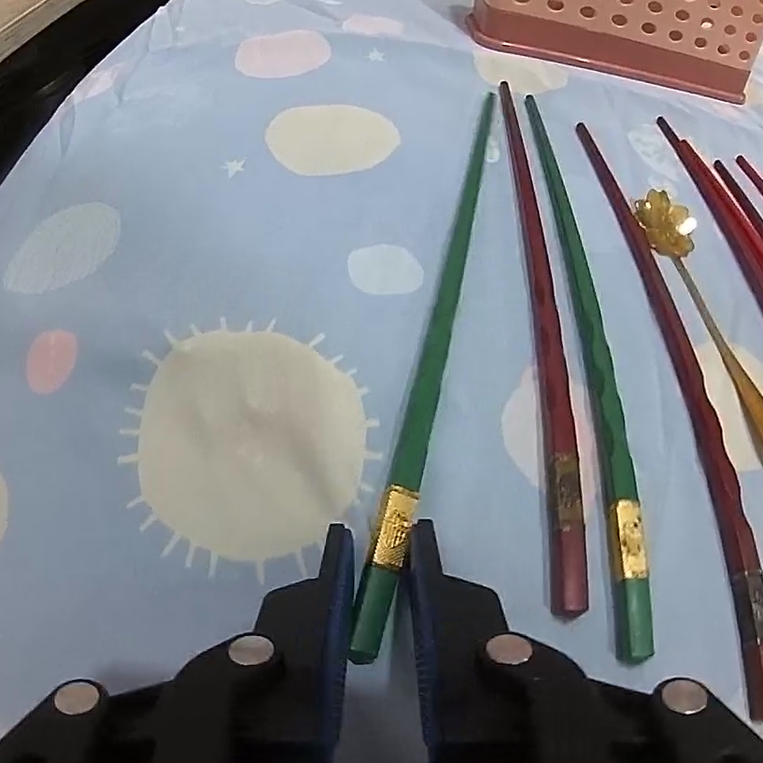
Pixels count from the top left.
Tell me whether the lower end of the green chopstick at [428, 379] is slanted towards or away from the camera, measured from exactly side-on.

Towards the camera.

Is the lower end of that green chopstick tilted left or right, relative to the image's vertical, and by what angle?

Left by 13 degrees.

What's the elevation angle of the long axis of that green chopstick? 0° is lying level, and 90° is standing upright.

1 degree.

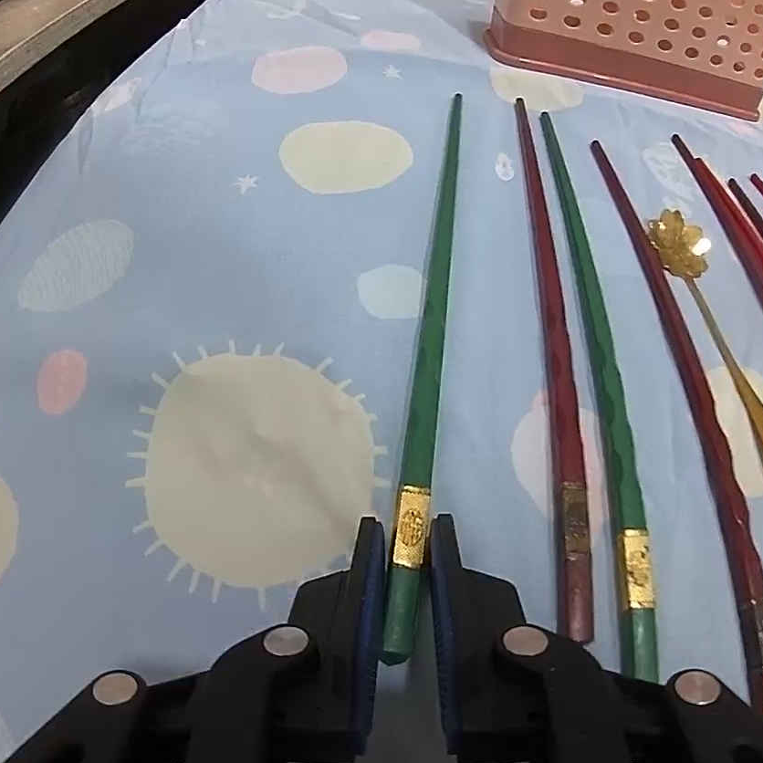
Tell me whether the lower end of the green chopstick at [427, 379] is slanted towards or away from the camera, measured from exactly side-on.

Towards the camera.

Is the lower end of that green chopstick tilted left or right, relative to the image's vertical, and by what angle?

Left by 6 degrees.

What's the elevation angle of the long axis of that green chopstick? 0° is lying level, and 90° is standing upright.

1 degree.

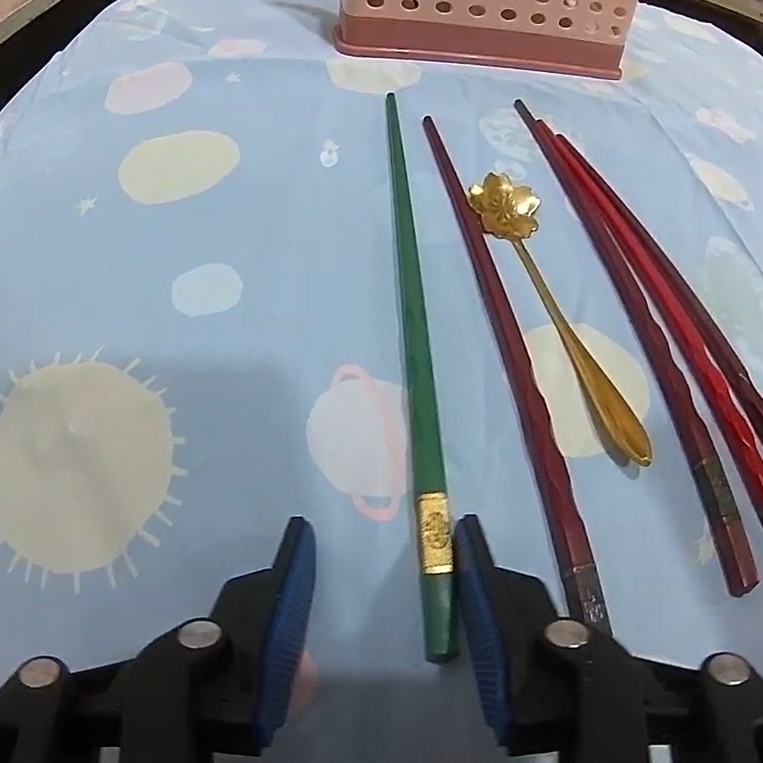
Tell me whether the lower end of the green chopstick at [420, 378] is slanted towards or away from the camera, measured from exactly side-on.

Towards the camera.

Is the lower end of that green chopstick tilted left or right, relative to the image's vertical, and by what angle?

Right by 5 degrees.

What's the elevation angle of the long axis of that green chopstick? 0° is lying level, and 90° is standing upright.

1 degree.

